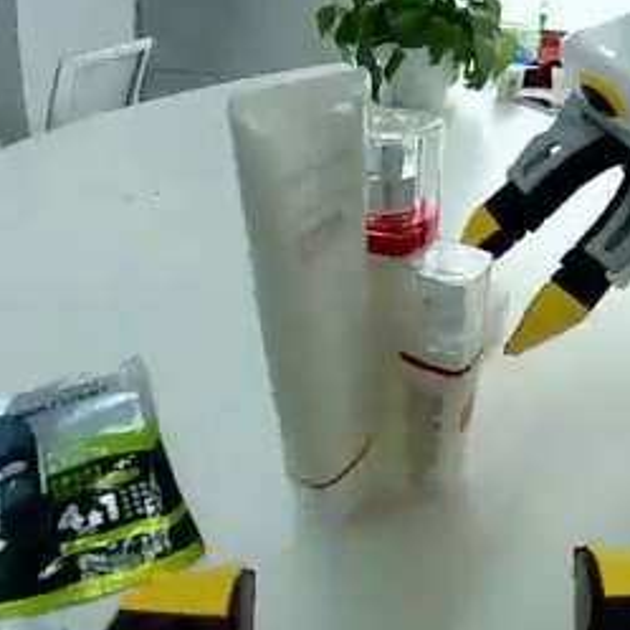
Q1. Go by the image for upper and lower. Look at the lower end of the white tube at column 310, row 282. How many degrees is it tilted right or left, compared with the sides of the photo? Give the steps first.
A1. Ends: lower column 335, row 492; upper column 297, row 71
Result: 5 degrees right

